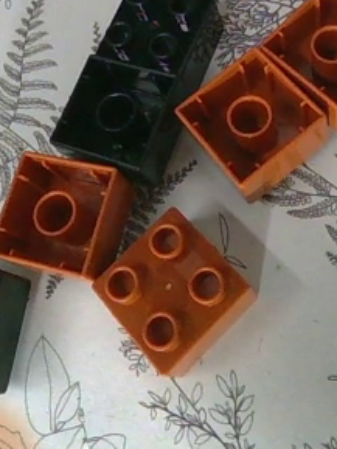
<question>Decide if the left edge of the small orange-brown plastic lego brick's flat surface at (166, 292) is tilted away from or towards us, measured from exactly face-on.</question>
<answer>Away from us.</answer>
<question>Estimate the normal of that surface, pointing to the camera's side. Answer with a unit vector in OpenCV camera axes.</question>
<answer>[-0.23, -0.22, -0.95]</answer>
